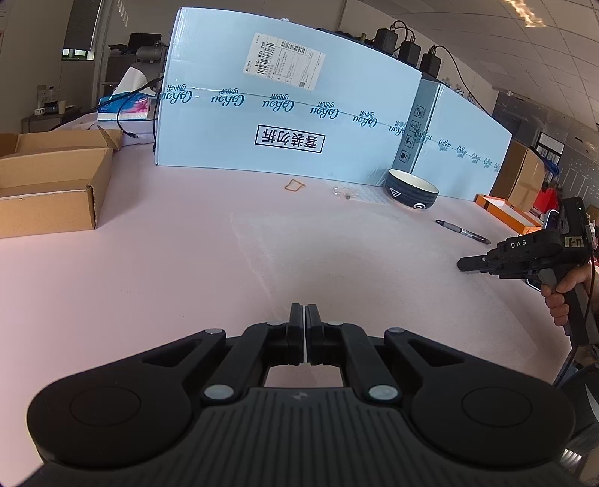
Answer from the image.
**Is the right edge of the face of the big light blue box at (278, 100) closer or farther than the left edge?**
farther

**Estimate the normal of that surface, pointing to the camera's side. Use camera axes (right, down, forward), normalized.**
x=0.30, y=0.57, z=-0.77

